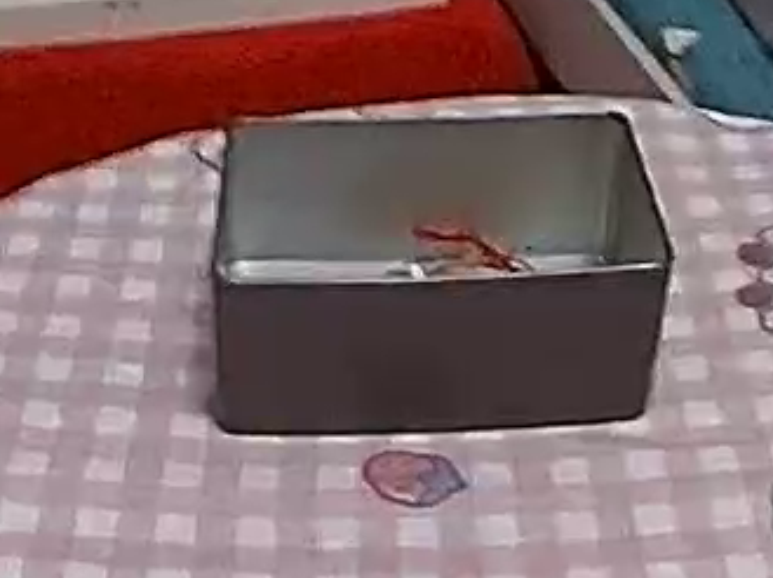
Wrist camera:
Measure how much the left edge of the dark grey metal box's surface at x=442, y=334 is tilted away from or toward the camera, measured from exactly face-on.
toward by 6 degrees
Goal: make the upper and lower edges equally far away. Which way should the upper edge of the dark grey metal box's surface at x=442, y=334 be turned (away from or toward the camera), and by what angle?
turn it away from the camera by 41 degrees
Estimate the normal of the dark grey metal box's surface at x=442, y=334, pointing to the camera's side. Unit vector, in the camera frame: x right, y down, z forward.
[0.05, 0.63, -0.78]
